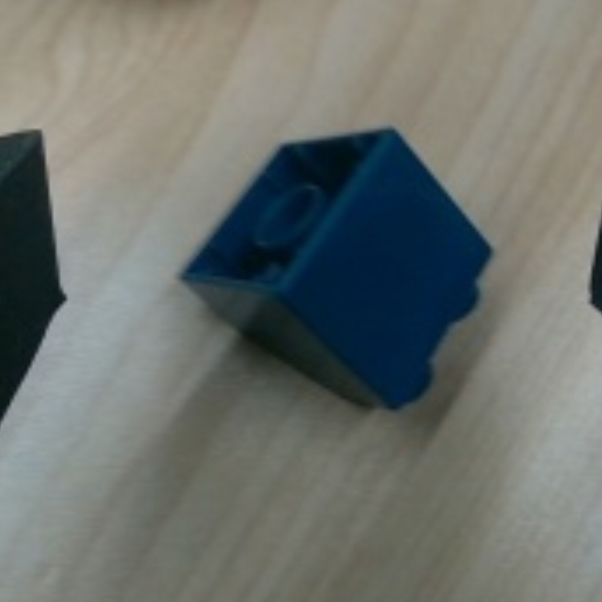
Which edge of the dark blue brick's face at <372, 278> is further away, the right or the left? the right edge
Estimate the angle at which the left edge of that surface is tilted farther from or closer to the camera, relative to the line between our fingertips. 26° closer to the camera
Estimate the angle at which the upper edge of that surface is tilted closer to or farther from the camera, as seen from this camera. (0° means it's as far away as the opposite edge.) 5° closer to the camera
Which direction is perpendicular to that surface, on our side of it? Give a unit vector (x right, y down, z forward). x=0.46, y=0.11, z=-0.88
